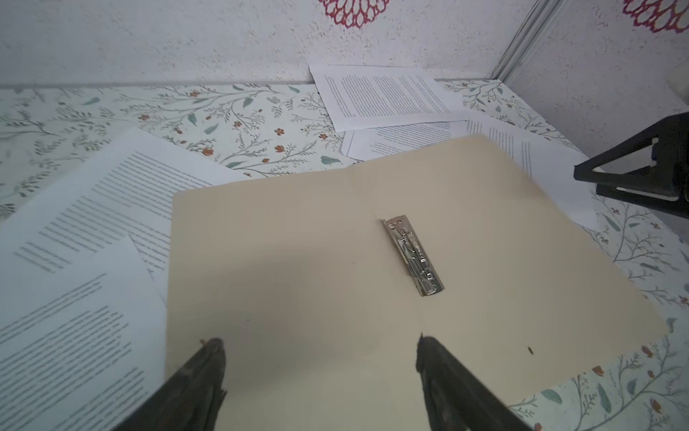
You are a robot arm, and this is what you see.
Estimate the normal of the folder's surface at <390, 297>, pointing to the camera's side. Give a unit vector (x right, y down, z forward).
[0.20, -0.57, -0.80]
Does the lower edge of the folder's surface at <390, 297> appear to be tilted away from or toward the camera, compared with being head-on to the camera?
Toward the camera.
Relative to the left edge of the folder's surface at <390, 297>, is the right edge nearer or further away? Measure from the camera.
Further away.
